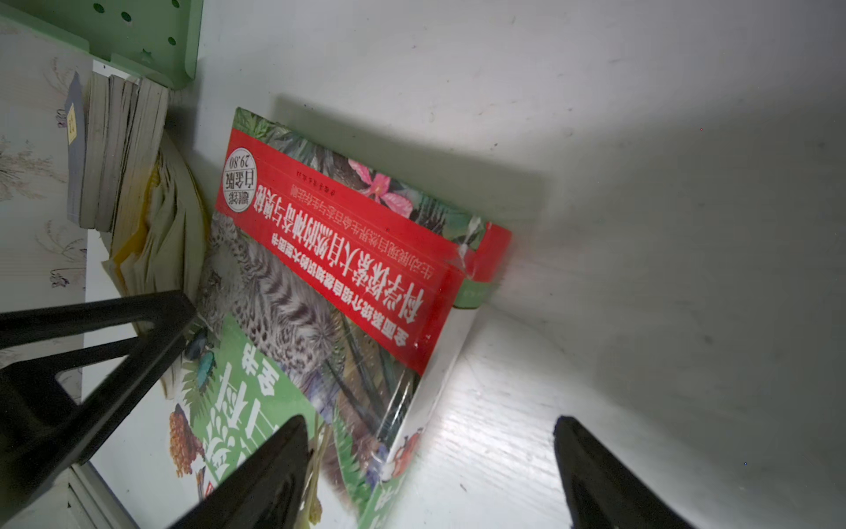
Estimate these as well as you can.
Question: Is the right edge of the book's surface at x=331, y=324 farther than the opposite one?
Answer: no

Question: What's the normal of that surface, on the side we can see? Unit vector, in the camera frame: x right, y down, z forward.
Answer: [-0.51, 0.00, -0.86]

